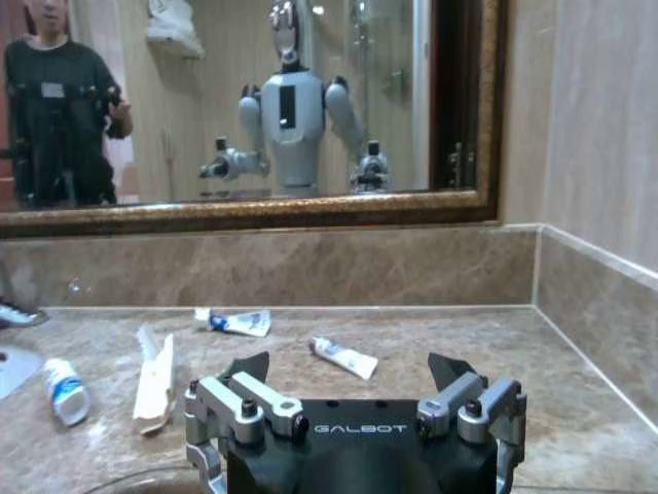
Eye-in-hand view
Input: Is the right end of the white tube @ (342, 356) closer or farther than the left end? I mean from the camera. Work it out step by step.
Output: Ends: right (376, 371); left (309, 342)
Axis, left to right (right, down, forward): x=0.86, y=0.18, z=-0.47
Result: closer
